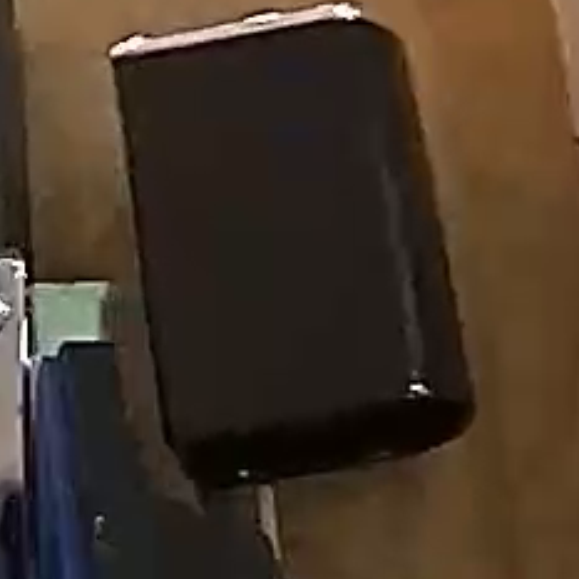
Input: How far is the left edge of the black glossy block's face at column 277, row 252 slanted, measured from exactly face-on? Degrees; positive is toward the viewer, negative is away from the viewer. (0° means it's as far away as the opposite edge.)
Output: 1
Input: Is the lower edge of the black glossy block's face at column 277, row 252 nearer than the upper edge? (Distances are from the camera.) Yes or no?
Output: yes
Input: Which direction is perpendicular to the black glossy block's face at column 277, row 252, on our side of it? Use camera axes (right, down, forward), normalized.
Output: [0.03, -0.30, -0.95]
